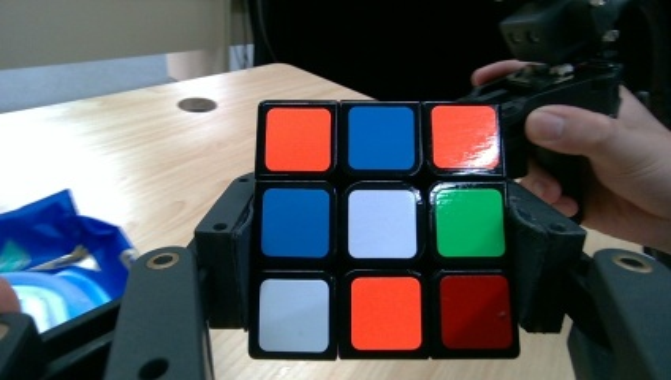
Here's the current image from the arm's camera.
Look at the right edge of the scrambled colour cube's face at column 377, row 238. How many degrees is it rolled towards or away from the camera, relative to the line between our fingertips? Towards by 2°.
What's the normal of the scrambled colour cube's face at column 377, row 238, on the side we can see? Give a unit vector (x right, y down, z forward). [-0.03, -0.17, -0.99]
